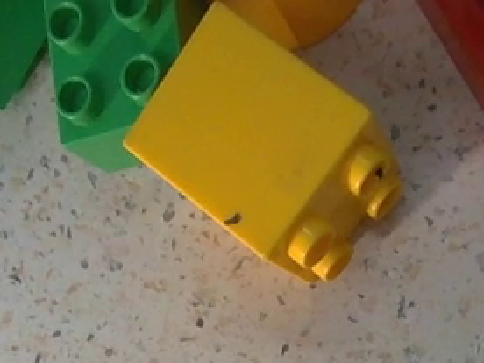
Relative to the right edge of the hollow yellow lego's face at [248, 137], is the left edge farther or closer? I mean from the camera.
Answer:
farther
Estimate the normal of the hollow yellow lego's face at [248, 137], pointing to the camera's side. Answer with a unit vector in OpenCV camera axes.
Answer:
(-0.36, -0.29, -0.89)
